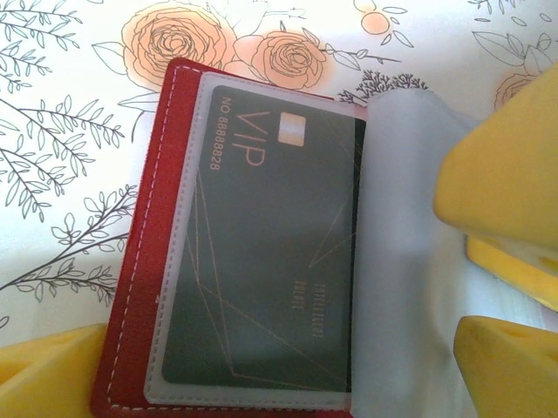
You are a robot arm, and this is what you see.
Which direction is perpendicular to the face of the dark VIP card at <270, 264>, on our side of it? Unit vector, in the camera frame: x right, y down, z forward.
[0.16, -0.23, -0.96]
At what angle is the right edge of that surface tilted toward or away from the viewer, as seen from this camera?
8 degrees away from the viewer
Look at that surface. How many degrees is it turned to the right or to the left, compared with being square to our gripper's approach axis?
14 degrees to the right
